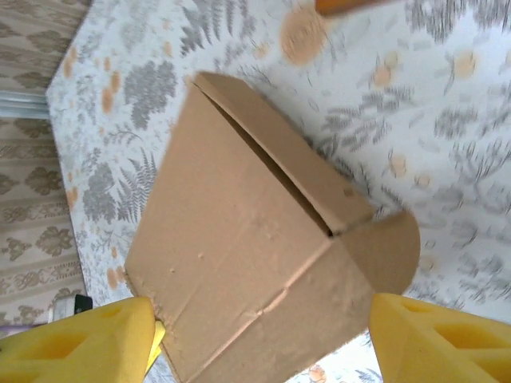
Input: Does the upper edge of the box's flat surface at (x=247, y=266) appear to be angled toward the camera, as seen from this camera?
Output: yes
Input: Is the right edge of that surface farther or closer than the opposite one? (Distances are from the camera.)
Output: closer
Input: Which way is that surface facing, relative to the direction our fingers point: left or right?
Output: left
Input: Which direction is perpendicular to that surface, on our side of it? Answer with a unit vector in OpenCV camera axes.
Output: x=-0.70, y=0.16, z=-0.70
